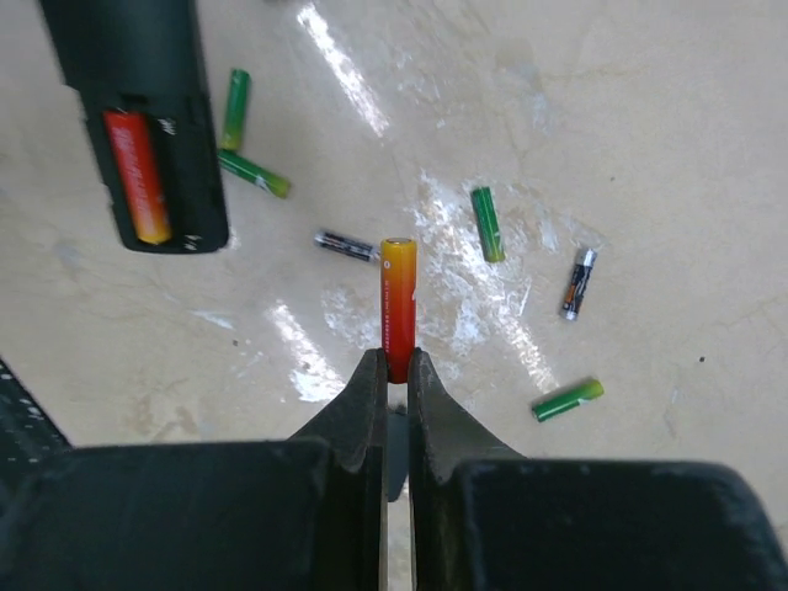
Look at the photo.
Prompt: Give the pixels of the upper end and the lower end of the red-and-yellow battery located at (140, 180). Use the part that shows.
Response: (123, 111) and (156, 244)

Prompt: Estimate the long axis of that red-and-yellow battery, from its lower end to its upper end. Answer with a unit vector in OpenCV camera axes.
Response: (0.07, -0.82, -0.57)

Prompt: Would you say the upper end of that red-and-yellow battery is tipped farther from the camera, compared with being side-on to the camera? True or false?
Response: false

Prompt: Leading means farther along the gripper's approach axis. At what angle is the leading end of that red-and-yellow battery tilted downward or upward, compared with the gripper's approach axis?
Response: 75 degrees up

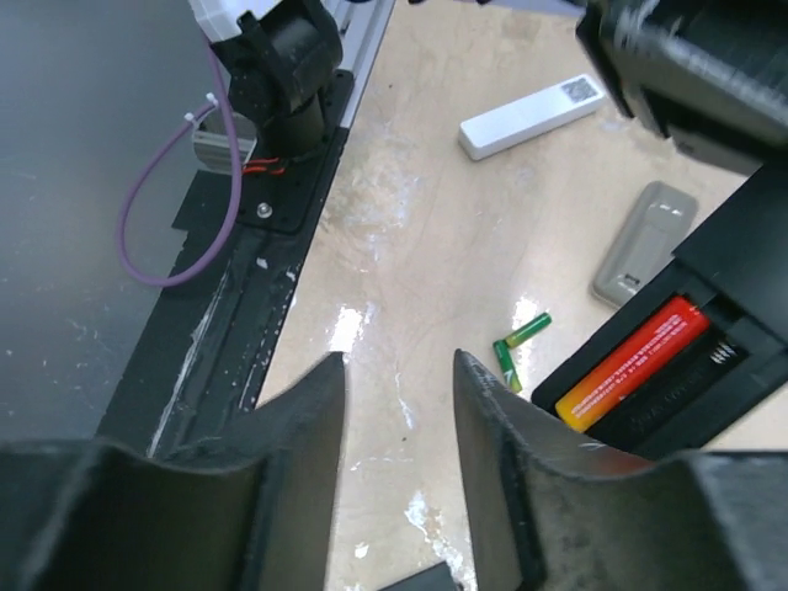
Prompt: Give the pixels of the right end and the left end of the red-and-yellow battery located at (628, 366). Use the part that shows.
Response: (696, 307) and (565, 422)

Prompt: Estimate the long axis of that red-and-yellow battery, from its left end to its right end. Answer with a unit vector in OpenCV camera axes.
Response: (0.65, -0.71, -0.27)

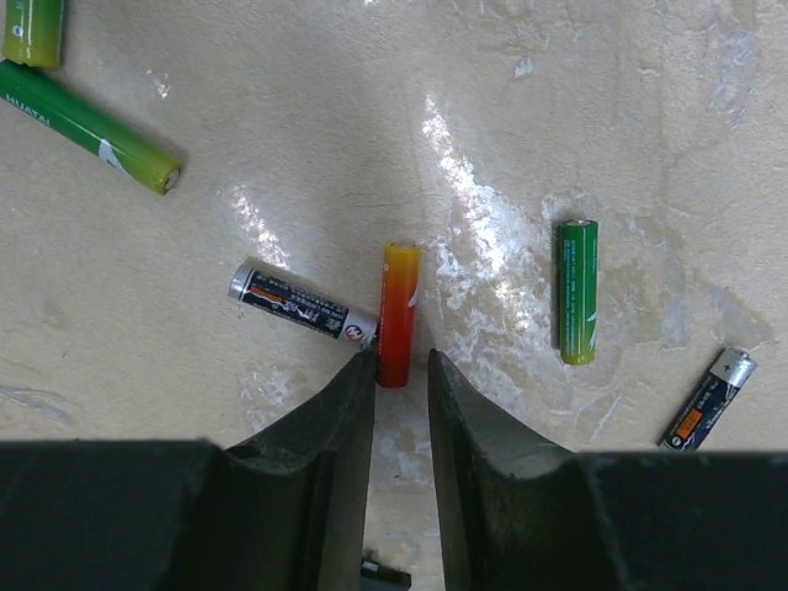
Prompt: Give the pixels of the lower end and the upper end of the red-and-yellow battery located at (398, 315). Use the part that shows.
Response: (393, 387) and (403, 242)

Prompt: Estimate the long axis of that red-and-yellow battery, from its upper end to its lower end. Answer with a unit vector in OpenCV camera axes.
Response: (-0.06, 0.95, 0.30)

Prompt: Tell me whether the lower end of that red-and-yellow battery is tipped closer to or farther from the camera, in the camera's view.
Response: farther

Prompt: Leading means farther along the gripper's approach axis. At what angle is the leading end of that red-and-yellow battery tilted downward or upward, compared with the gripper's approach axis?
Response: 58 degrees up

